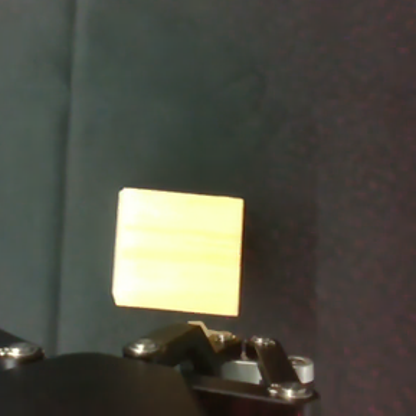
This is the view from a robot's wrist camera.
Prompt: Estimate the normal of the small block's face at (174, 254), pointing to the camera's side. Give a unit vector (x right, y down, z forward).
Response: [0.12, -0.06, -0.99]

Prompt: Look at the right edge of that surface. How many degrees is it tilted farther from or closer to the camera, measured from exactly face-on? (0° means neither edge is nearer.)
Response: 4° farther

